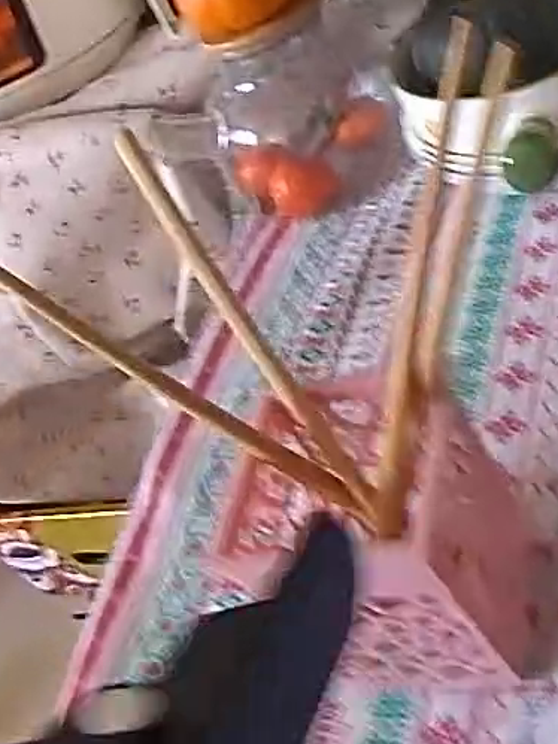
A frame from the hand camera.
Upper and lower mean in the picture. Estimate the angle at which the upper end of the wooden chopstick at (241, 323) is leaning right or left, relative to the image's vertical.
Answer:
34° left
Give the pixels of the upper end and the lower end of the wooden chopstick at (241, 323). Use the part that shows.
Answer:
(117, 131) and (376, 509)
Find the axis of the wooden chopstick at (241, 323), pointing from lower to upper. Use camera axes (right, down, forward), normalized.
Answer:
x=-0.58, y=-0.81, z=0.06
